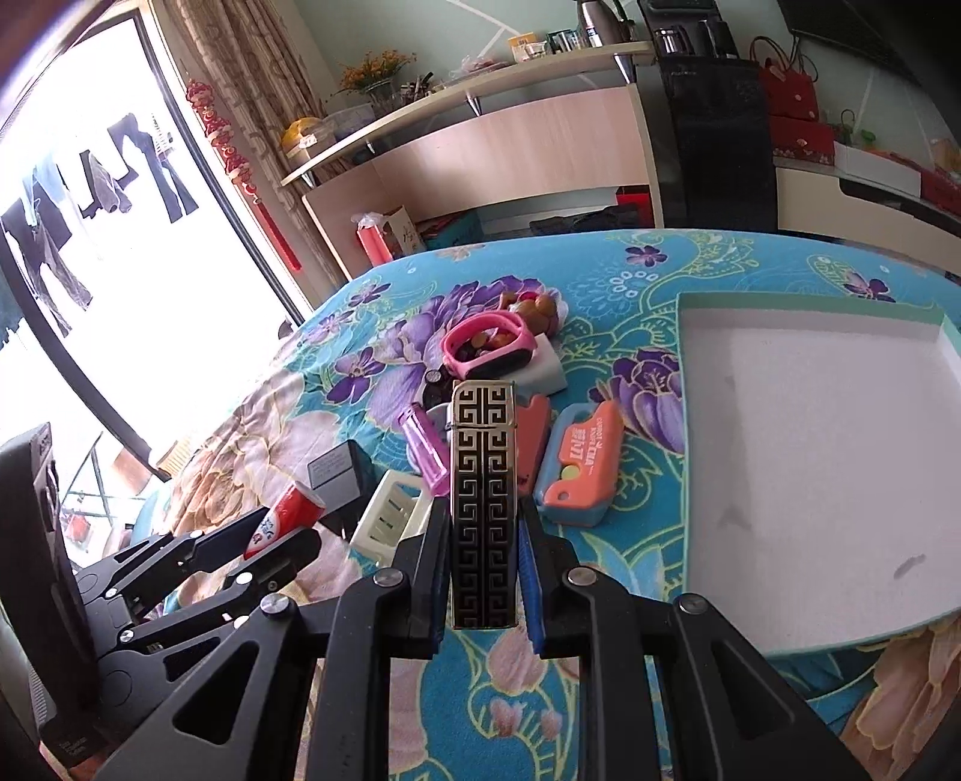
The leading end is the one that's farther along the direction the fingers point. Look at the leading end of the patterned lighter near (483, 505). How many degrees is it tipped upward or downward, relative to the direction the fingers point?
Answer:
60 degrees up.
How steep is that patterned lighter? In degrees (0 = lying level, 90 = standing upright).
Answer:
27 degrees.
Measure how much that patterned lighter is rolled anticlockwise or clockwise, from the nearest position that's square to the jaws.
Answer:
1 degree anticlockwise.
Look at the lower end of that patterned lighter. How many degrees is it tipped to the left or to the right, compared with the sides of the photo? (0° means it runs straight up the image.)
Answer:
0 degrees.
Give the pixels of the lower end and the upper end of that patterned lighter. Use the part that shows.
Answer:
(483, 629) and (482, 379)
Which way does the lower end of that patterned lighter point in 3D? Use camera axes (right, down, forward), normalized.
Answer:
(0.01, 0.95, -0.32)
